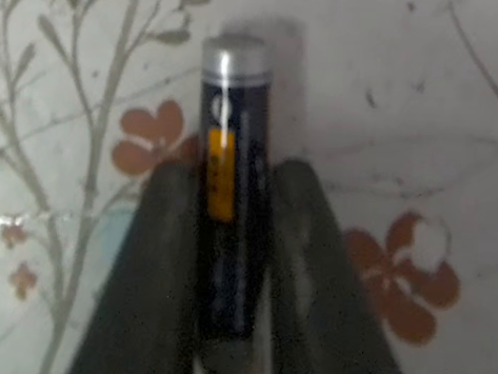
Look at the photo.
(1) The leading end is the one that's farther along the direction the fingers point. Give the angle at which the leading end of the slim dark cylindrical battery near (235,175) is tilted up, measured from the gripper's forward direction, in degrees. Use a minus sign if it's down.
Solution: 54
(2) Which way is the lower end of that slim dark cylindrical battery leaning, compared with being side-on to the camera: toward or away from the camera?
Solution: Away from the camera
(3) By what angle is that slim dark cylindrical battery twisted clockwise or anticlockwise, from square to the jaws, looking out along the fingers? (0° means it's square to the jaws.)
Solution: 0°
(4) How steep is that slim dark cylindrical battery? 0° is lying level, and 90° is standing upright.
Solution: 4°
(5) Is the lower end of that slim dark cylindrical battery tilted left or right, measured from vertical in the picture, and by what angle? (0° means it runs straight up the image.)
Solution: 0°
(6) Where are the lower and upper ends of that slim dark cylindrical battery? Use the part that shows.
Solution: (236,341) and (234,33)
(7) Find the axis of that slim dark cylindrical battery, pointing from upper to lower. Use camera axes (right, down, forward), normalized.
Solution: [0.00, 0.95, 0.30]
